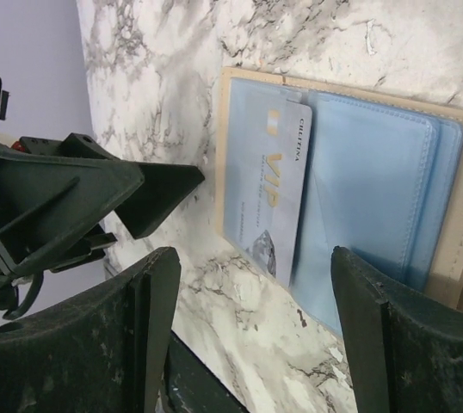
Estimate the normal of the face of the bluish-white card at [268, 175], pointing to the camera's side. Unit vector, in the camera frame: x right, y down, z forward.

(-0.89, 0.11, -0.43)

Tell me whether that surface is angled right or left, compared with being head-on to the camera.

left

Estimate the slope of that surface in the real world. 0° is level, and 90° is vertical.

1 degree

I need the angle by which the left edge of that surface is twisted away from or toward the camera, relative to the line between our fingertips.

away by 58 degrees

